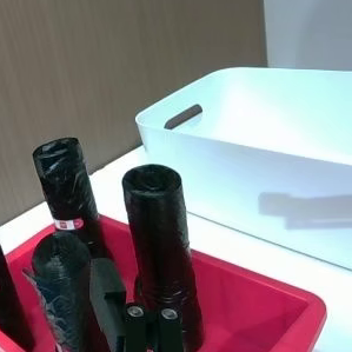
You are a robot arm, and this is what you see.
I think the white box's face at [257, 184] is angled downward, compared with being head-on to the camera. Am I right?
yes

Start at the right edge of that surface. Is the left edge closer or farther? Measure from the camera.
farther

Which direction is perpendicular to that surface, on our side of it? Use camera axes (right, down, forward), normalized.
[-0.62, 0.52, -0.59]

